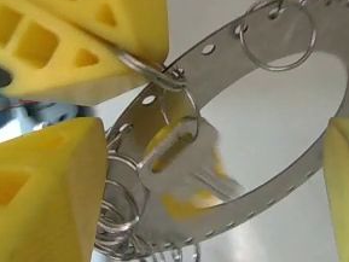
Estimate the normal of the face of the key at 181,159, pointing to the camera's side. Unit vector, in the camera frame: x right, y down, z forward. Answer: (0.36, 0.71, -0.61)
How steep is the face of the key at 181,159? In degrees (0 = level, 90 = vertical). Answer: 85 degrees
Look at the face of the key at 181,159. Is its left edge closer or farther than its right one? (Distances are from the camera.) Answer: closer
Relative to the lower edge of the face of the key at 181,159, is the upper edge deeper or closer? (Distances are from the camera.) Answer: closer
